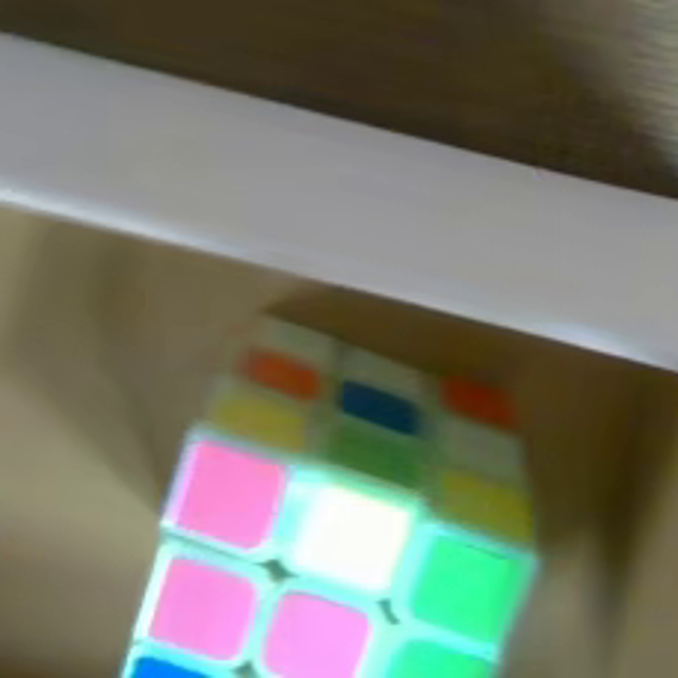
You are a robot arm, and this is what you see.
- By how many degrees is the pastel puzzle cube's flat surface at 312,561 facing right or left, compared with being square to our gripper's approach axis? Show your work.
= Normal (right, down, forward): x=-0.07, y=0.31, z=-0.95
Fingers: x=0.00, y=-0.59, z=0.81
Result: left by 4 degrees
